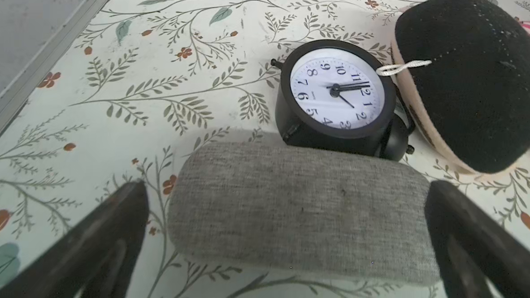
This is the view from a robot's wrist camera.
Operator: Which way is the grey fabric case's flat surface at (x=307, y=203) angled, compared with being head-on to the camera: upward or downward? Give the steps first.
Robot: Normal (right, down, forward): x=0.02, y=-0.34, z=-0.94
Result: up
